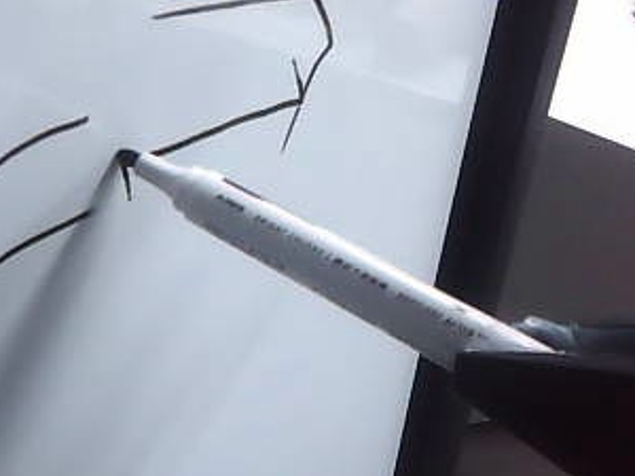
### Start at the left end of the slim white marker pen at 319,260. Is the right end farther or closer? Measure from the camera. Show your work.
Ends: right 535,377; left 121,151
Axis, left to right (right, down, forward): x=0.85, y=0.46, z=-0.24
Result: Closer.

